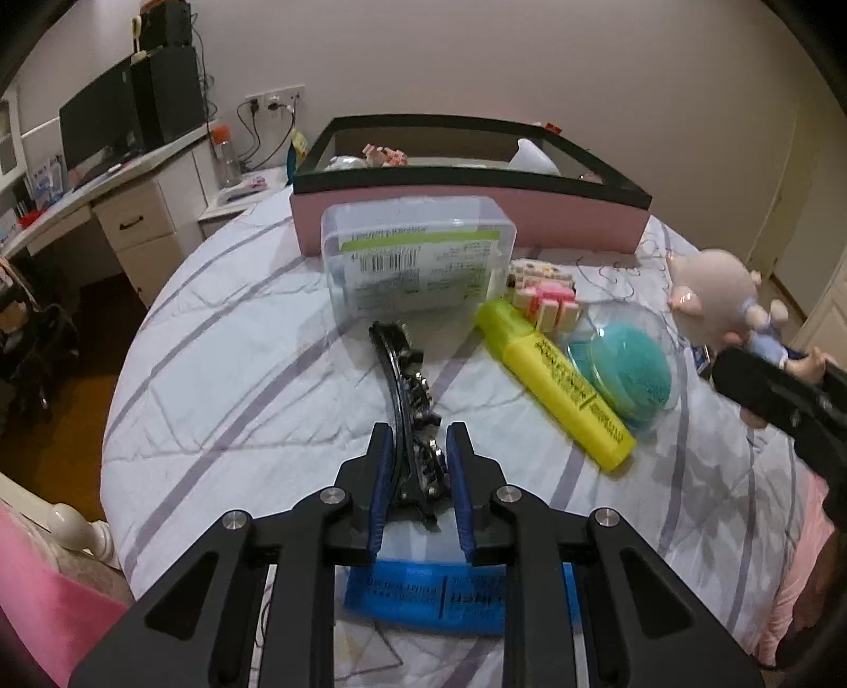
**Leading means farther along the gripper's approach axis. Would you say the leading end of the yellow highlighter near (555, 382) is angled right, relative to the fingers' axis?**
no

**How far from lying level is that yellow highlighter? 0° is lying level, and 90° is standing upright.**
1°

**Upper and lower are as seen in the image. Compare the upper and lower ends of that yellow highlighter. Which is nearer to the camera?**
the lower end

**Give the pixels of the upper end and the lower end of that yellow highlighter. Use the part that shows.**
(482, 305) and (622, 462)

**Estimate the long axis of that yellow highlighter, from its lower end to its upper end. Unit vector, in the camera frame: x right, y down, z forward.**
(-0.52, -0.67, 0.52)

